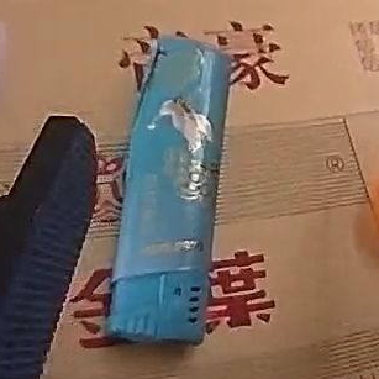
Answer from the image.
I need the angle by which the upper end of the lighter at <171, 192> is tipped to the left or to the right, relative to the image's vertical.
6 degrees right
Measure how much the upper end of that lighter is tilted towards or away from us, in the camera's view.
25 degrees away
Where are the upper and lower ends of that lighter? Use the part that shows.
<189, 36> and <154, 347>
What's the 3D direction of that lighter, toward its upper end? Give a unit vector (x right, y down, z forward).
x=0.09, y=-0.91, z=0.41
